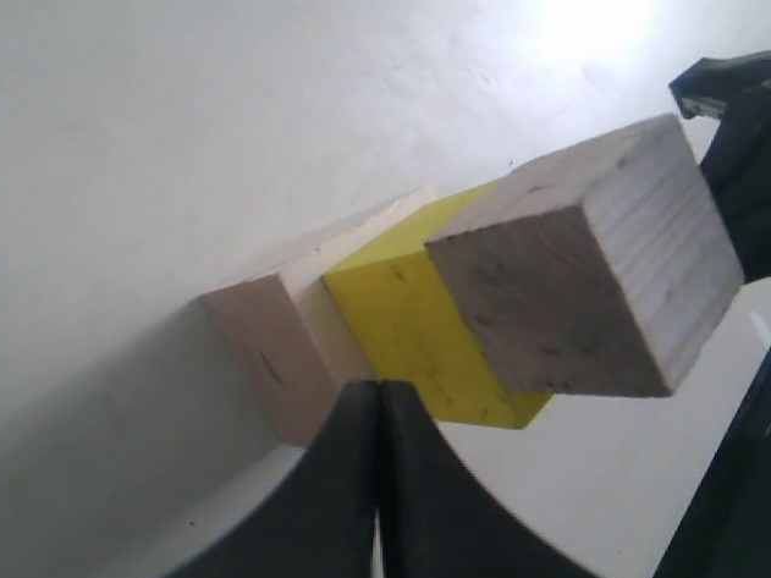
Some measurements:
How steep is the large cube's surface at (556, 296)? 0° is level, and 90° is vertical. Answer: 90°
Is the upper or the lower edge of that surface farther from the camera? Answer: Lower
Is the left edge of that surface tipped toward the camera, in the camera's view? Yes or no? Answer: No
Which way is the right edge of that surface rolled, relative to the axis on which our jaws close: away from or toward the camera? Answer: Toward
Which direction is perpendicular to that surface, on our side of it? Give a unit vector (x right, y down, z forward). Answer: x=-0.69, y=0.48, z=-0.54
